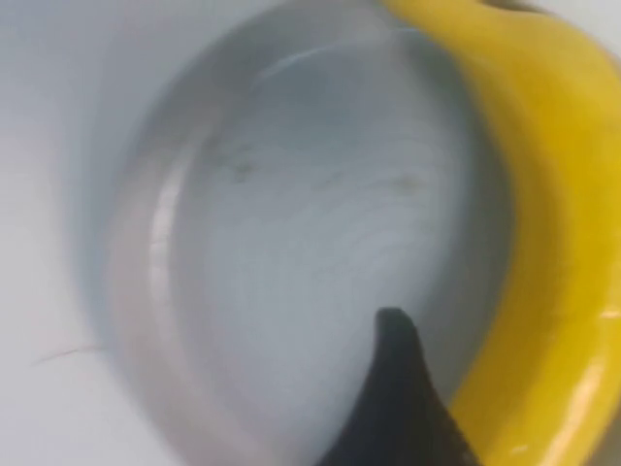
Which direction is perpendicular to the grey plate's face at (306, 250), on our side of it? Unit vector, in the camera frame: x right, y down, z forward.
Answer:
(-0.01, 0.18, -0.98)
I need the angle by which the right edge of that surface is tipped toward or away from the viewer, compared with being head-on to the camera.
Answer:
Toward by 1 deg
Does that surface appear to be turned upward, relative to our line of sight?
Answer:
No
